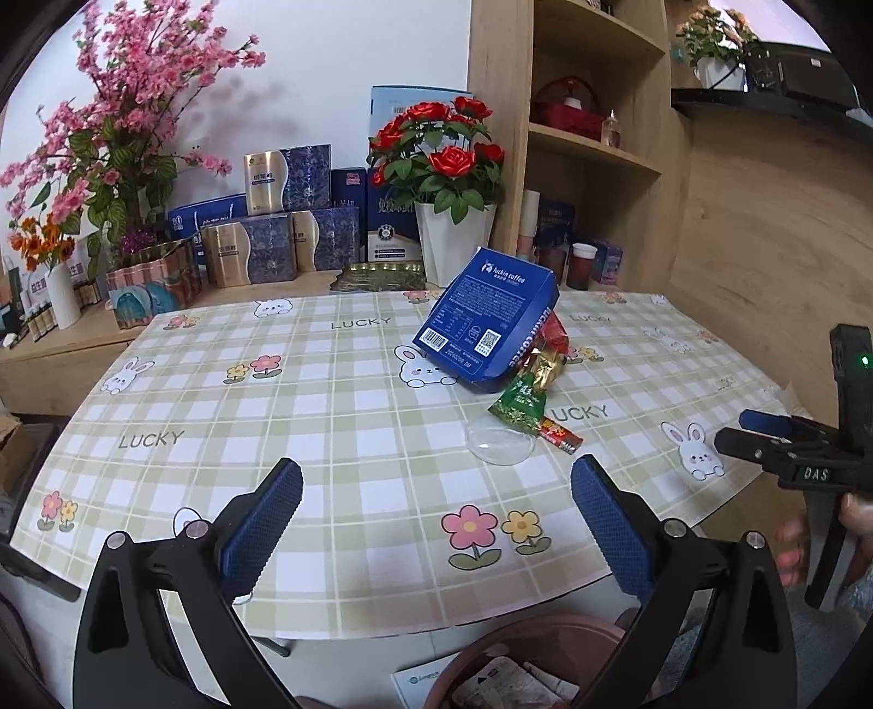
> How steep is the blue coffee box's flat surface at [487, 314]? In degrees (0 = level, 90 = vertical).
48°
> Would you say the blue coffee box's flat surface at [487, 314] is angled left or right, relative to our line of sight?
Left
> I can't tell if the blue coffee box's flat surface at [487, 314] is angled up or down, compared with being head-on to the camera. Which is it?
Up
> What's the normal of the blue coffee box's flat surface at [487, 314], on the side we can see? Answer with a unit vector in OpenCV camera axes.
x=-0.55, y=-0.37, z=-0.75
